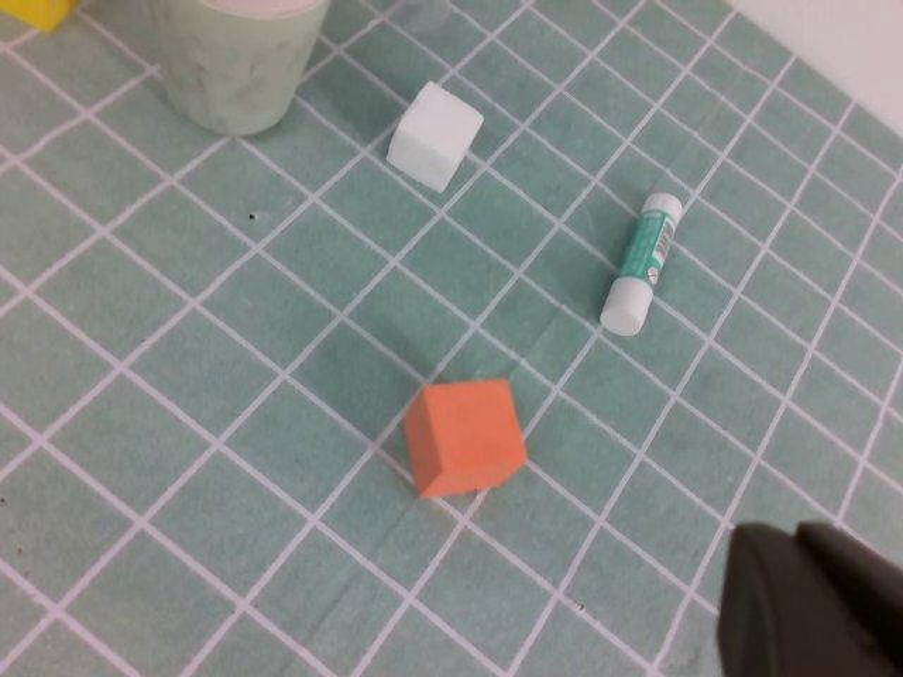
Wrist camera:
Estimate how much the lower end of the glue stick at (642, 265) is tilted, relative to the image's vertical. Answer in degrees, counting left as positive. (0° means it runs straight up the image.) 20
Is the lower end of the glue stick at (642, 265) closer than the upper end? Yes.
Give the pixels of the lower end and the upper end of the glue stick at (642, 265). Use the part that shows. (617, 334) and (668, 194)
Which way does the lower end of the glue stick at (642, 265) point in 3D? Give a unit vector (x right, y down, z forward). x=-0.37, y=0.75, z=-0.54
